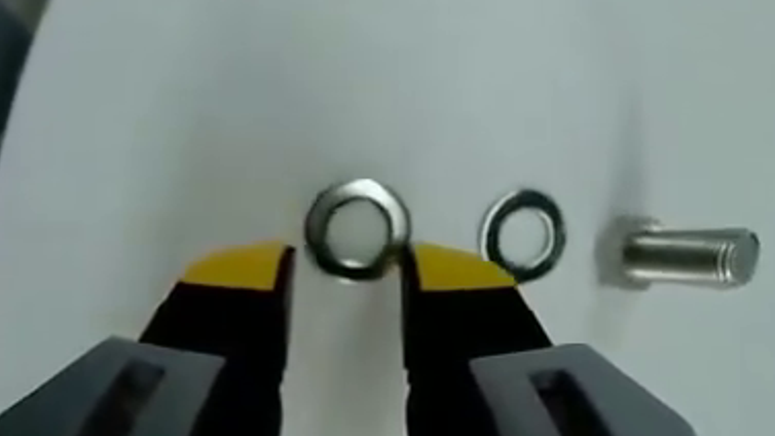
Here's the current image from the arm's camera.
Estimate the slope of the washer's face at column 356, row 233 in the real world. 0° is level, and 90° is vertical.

1°

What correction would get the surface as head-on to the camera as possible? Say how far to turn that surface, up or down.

Turn it up by 5°

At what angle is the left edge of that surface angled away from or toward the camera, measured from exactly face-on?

Toward by 5°

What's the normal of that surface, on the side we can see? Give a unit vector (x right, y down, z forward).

(0.16, 0.05, -0.99)

